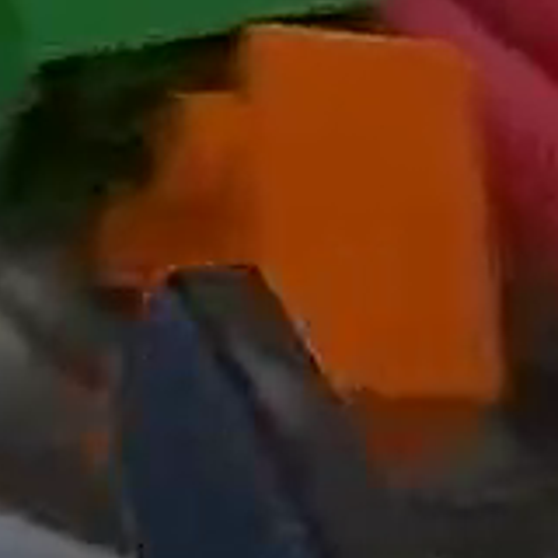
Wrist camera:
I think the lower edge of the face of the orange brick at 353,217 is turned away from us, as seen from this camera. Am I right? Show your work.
Normal (right, down, forward): [0.26, -0.37, -0.89]
Result: No
